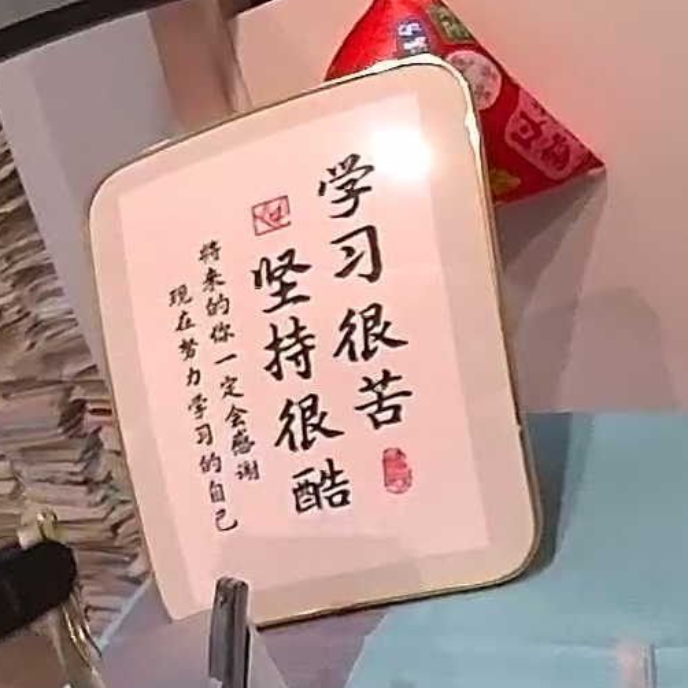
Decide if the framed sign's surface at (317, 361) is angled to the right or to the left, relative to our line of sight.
Left.
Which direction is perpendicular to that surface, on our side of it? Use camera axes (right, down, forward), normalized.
(-0.33, -0.03, -0.94)
